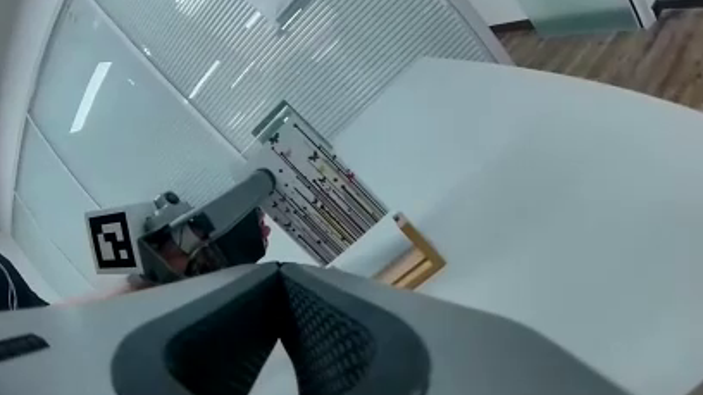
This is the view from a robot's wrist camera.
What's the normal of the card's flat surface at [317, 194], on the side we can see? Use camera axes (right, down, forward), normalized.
[0.09, 0.26, -0.96]

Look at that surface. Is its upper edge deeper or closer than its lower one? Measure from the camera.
Closer.

